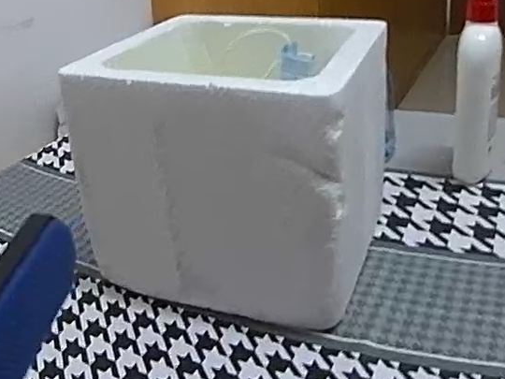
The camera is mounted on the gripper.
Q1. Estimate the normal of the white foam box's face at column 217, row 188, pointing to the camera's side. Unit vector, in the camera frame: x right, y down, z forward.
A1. [-0.33, 0.47, -0.82]

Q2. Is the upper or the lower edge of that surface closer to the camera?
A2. upper

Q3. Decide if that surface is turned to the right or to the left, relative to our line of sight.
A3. left

